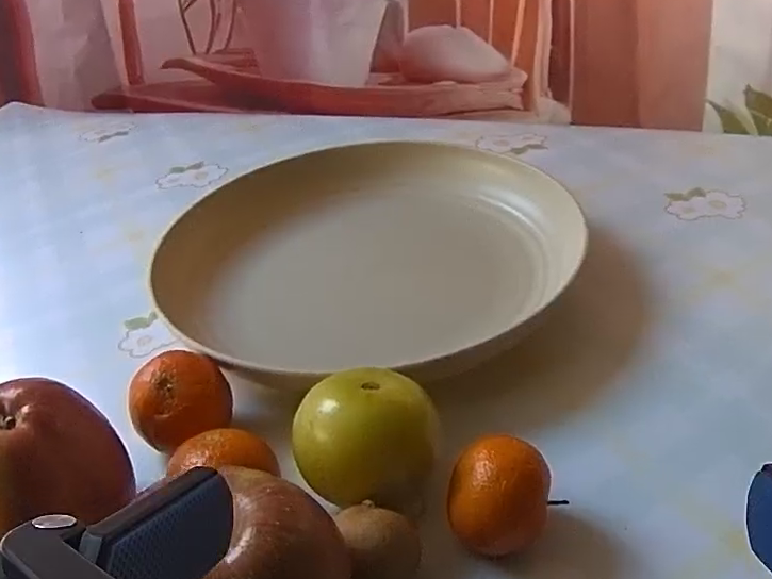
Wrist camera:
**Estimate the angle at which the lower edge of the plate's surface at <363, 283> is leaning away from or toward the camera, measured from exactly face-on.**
Toward by 55°.

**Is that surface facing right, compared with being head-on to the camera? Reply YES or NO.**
NO

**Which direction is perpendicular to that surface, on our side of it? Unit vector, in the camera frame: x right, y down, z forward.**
x=-0.12, y=-0.81, z=-0.57

